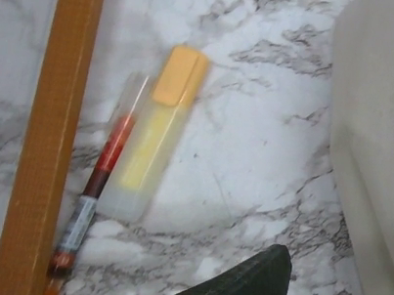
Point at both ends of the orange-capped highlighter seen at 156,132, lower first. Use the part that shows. 117,218 and 195,49
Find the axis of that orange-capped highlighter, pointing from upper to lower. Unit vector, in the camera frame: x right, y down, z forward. [-0.37, 0.91, -0.20]
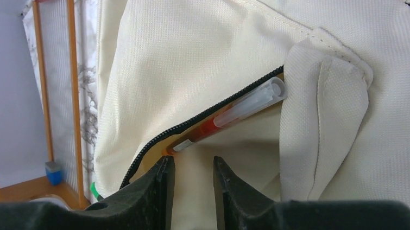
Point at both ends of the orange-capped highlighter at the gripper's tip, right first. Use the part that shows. 284,84 and 163,153
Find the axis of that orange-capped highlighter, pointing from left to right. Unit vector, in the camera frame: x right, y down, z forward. [0.64, -0.41, -0.65]
